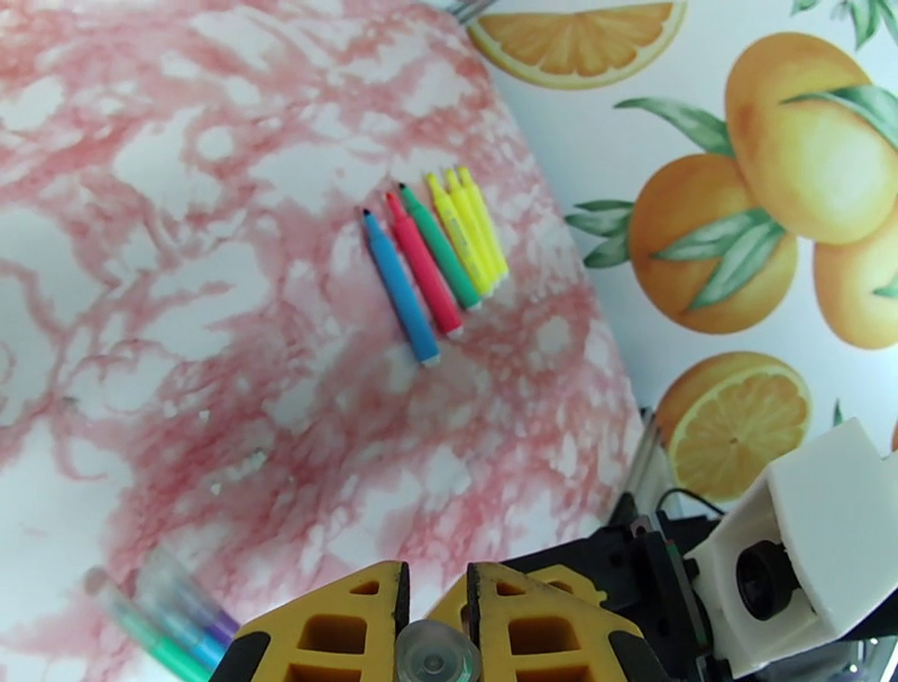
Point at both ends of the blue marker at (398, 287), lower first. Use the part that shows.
(433, 364) and (365, 209)
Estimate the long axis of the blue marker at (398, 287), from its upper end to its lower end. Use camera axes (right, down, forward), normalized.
(0.40, 0.91, 0.09)
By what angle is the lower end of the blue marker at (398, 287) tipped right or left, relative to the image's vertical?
Right by 24 deg
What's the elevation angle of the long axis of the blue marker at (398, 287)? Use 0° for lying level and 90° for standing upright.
1 deg
